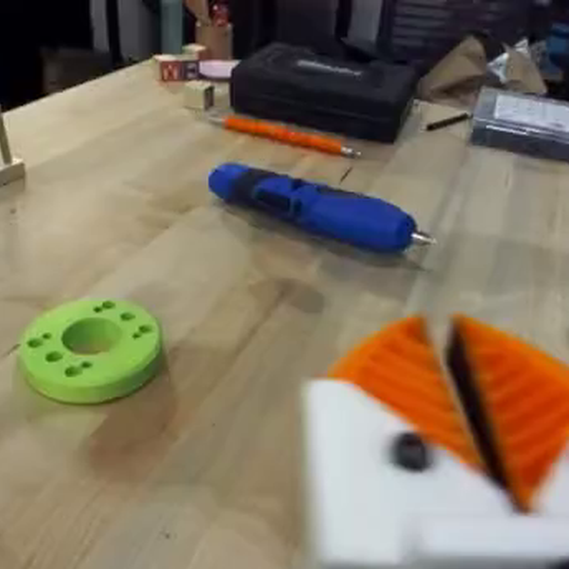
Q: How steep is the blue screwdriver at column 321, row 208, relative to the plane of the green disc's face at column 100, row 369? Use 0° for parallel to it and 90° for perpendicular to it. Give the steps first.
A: Ends: right column 432, row 242; left column 210, row 174
Axis, left to right (right, down, forward): x=0.87, y=0.31, z=-0.38
Other normal: x=0.08, y=-0.82, z=-0.57
Result: 2 degrees.
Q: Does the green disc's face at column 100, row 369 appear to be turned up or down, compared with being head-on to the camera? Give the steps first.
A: Normal (right, down, forward): x=0.08, y=-0.82, z=-0.57
Result: Up.
